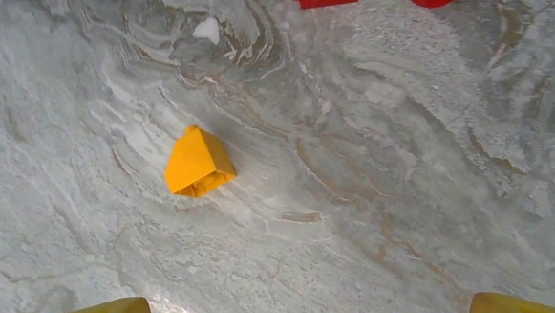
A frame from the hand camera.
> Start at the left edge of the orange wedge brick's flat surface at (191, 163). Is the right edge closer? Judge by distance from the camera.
Yes.
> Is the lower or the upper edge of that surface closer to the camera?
Lower.
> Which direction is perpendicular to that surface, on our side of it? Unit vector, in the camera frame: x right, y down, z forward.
x=-0.27, y=-0.17, z=-0.95
